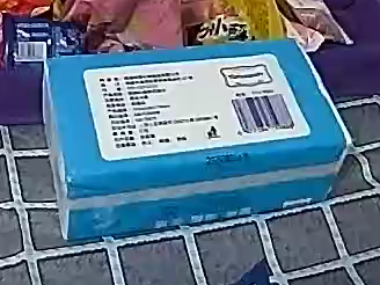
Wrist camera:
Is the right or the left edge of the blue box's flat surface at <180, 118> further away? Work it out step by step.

Normal (right, down, forward): (0.15, -0.62, -0.77)
Result: right

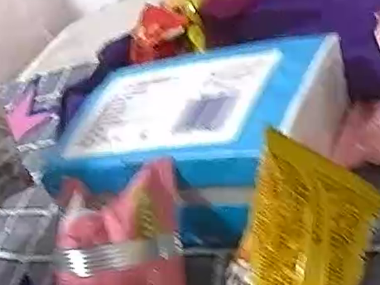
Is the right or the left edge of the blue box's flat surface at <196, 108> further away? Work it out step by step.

Normal (right, down, forward): (-0.44, -0.73, -0.52)
Result: left

